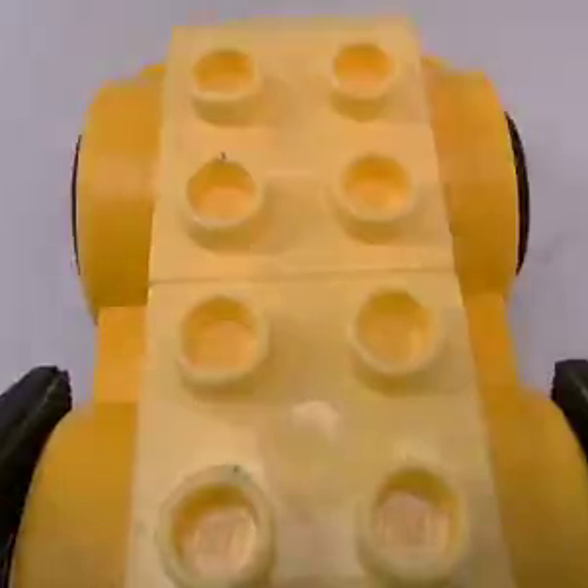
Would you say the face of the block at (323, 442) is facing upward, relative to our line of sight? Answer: Yes.
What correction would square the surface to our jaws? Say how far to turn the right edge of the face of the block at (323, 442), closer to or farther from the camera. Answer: Turn it closer to the camera by 1°.
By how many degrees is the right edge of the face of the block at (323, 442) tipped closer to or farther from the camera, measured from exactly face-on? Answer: 0°.
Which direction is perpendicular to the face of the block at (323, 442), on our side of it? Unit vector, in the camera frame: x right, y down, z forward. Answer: [-0.03, -0.40, -0.92]
